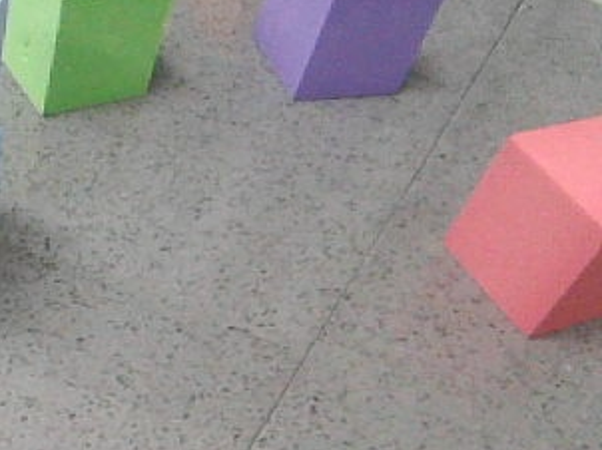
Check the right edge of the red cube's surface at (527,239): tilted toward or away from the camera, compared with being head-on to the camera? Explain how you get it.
Normal (right, down, forward): x=-0.80, y=0.15, z=-0.58
Result: toward

